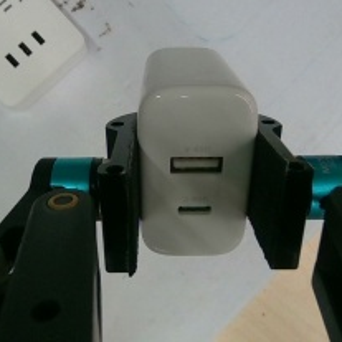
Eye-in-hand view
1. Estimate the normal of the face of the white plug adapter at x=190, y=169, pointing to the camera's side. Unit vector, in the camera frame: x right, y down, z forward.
[0.07, 0.42, -0.90]
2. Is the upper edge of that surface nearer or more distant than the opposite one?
nearer
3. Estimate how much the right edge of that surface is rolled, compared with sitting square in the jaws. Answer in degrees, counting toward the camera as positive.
-2
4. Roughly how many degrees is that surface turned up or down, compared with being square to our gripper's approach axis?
3° down
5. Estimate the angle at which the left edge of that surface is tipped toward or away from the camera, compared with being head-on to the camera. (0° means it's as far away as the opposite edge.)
8° toward
